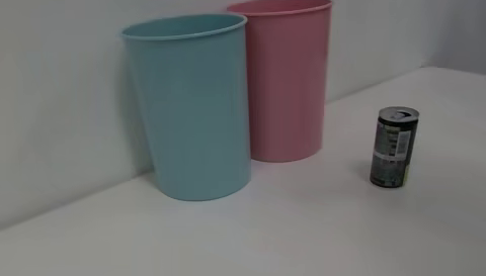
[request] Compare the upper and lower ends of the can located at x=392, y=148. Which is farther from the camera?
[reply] Lower
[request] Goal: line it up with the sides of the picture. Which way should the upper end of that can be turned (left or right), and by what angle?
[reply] Turn it left by 10 degrees
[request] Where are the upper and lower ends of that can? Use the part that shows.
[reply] x=400, y=106 and x=385, y=187
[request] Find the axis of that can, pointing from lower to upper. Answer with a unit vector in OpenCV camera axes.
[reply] [0.00, -0.97, -0.24]
